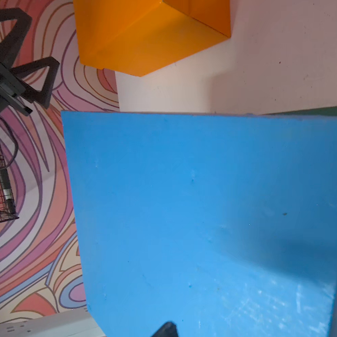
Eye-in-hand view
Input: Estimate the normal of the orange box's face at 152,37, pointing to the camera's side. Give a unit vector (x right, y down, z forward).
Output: (0.07, 1.00, 0.04)
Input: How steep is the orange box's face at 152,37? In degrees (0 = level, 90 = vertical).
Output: 88°
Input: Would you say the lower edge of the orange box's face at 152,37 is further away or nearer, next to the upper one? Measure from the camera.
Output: further away
